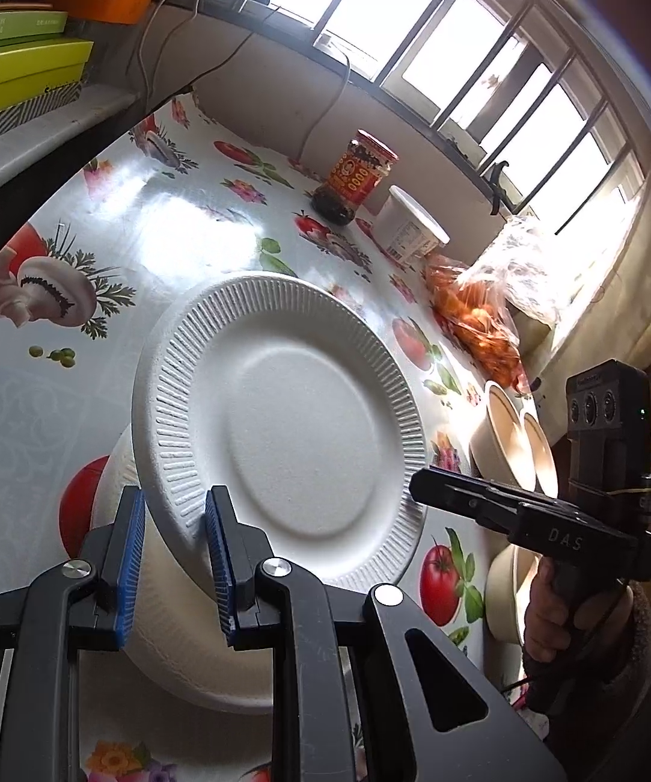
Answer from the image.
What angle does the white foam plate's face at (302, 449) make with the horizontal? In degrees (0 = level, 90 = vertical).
6 degrees
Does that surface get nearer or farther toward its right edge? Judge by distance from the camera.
farther
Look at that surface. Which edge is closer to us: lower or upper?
the lower edge
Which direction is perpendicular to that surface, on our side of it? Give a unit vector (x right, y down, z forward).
(0.66, -0.39, -0.65)
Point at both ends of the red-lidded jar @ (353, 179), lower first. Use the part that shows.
(326, 218) and (380, 141)
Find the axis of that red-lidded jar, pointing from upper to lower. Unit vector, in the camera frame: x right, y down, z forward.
(-0.61, 0.51, 0.61)
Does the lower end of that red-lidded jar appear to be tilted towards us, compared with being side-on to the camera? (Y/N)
N
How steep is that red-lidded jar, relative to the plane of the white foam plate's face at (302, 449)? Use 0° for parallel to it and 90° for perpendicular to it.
82 degrees
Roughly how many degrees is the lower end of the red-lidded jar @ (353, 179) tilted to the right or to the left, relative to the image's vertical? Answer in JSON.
{"direction": "left", "degrees": 35}
